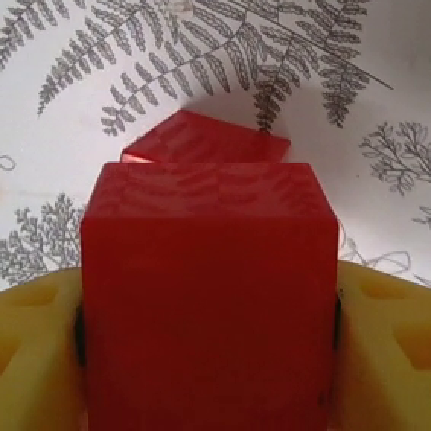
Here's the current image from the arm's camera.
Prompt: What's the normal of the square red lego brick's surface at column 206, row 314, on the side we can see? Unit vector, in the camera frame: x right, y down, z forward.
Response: (0.03, 0.36, -0.93)

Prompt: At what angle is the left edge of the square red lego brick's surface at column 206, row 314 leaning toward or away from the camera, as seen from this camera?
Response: 1 degree toward the camera

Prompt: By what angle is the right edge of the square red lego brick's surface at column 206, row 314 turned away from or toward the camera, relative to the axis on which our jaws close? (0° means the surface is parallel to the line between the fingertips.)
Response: 0 degrees

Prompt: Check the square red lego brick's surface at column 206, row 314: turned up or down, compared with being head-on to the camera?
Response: Down

